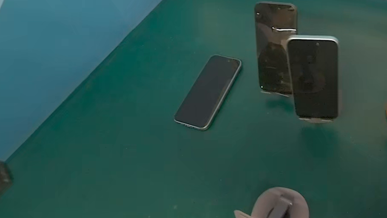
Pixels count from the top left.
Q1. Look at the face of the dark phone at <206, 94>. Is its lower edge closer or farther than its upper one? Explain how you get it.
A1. Normal (right, down, forward): [-0.39, -0.52, -0.76]
Result: Closer

